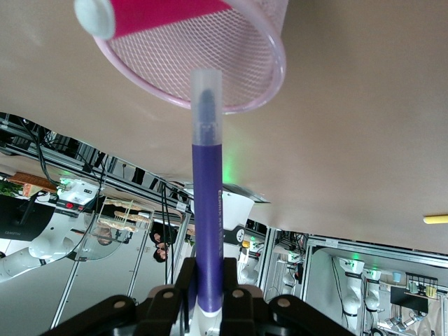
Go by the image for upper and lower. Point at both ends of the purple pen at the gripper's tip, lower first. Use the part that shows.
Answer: (210, 316) and (205, 69)
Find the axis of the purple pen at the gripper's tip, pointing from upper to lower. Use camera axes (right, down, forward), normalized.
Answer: [0.01, 0.99, 0.15]
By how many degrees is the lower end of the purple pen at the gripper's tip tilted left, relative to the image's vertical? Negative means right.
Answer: -1
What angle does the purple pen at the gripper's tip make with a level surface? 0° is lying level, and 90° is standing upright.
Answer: 62 degrees
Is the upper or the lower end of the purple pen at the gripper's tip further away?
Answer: lower
